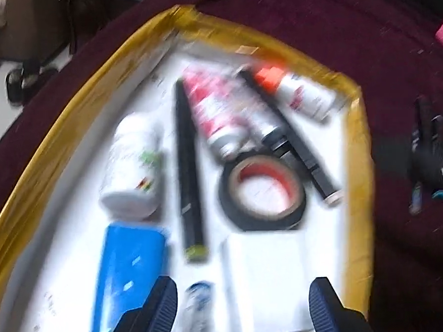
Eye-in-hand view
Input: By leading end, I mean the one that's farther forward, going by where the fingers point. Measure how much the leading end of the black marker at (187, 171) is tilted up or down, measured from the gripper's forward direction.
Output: Up by 49 degrees
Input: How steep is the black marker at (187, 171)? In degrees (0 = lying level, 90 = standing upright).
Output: 1 degree
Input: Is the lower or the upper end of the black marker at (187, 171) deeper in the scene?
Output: Upper
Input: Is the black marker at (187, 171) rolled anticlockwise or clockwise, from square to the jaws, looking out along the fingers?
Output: Anticlockwise
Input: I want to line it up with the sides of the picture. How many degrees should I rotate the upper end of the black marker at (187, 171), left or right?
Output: Turn it right by 5 degrees
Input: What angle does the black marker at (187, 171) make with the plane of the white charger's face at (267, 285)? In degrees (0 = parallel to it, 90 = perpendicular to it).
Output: 1 degree
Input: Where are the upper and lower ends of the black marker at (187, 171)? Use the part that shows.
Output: (180, 79) and (198, 263)
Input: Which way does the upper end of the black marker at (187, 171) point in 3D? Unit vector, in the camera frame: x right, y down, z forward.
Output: x=-0.14, y=-0.83, z=0.54
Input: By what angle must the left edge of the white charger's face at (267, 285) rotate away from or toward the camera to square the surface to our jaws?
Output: Turn it away from the camera by 13 degrees
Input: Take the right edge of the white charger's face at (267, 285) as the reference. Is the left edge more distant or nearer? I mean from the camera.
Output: Nearer
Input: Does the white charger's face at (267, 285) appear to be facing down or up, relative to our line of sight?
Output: Up
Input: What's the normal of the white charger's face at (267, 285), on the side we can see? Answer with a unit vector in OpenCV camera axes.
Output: x=0.19, y=-0.57, z=-0.80
